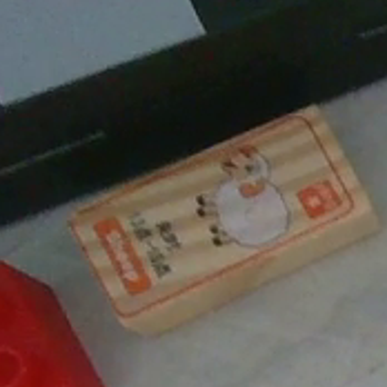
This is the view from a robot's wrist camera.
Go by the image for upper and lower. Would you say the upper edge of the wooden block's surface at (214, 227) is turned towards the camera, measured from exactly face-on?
nope
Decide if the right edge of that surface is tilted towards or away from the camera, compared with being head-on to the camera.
towards
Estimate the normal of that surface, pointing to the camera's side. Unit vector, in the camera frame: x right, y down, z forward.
(-0.31, -0.34, -0.89)
